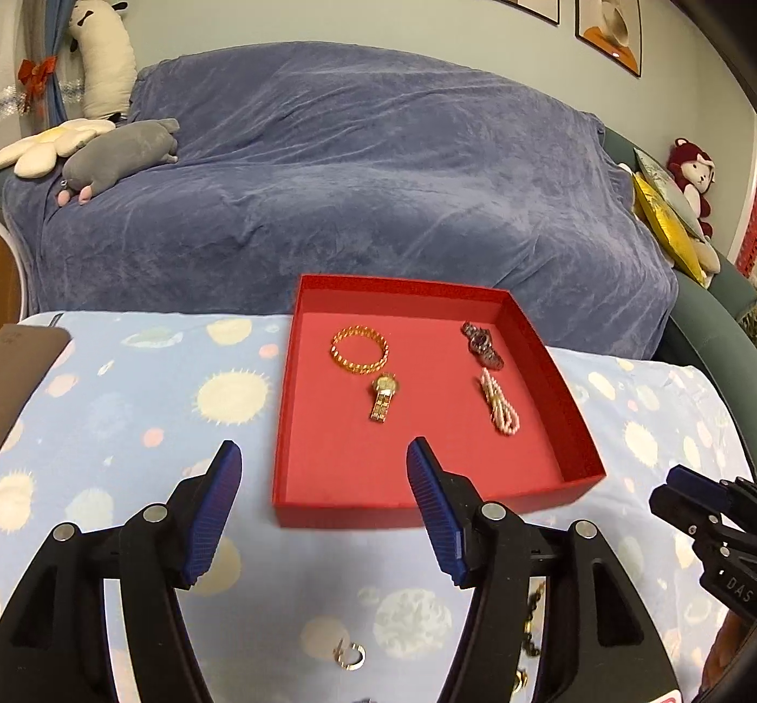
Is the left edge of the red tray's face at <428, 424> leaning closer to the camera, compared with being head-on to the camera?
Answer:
Yes
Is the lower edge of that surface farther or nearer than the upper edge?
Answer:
Nearer
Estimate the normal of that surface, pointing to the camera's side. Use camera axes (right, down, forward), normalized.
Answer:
x=0.14, y=-0.72, z=-0.67
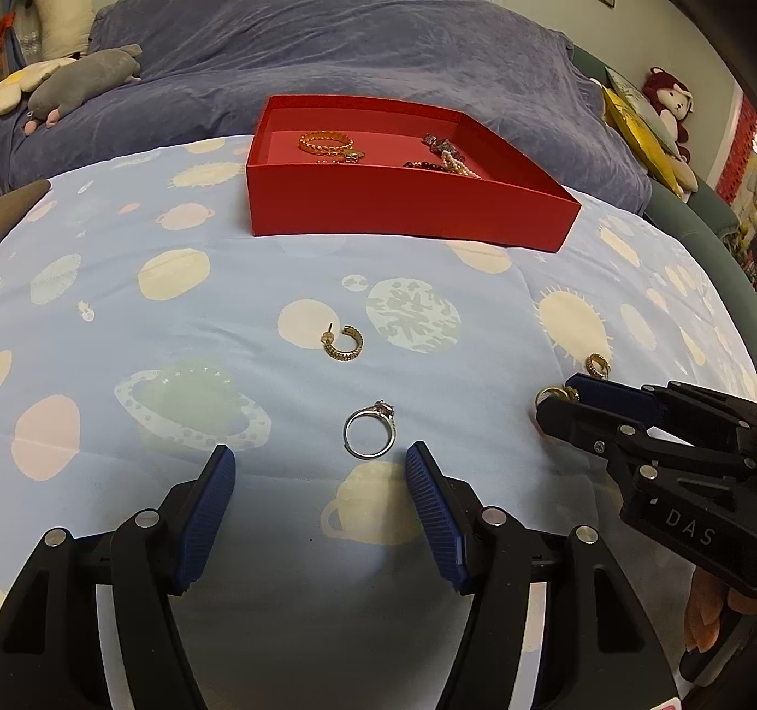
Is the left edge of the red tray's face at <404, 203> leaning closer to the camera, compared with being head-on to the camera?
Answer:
Yes
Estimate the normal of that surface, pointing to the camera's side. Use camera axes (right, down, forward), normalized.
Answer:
x=0.17, y=0.82, z=-0.55
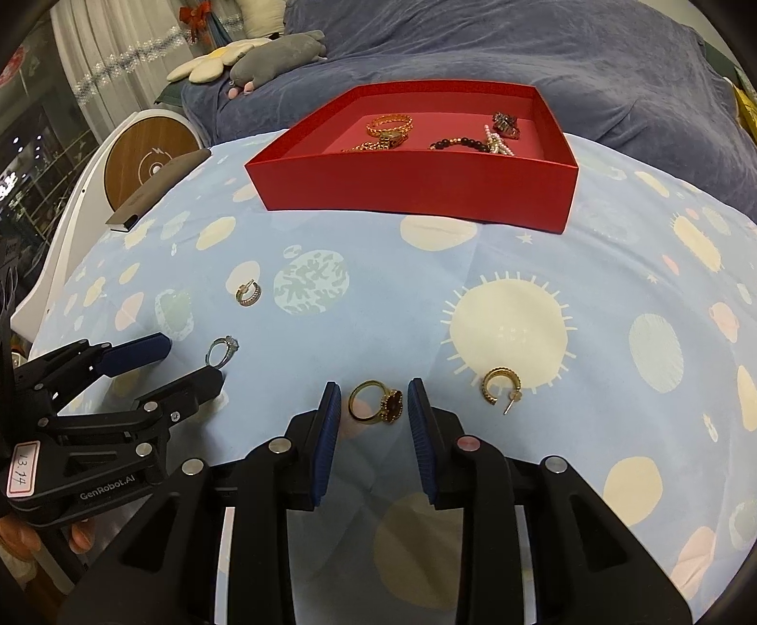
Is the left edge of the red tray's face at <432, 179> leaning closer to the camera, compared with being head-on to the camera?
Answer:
No
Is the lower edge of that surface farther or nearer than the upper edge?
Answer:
Farther
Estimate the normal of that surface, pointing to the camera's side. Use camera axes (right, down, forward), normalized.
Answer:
x=-0.33, y=0.81, z=-0.48
